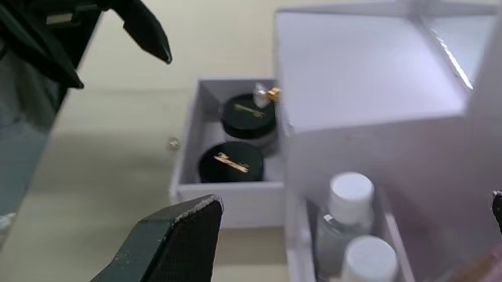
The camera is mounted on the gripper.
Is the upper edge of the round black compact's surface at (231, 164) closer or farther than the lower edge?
Farther.
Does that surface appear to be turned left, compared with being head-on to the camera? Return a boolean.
True
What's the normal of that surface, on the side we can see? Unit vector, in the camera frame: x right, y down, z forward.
[-0.10, -0.71, -0.70]
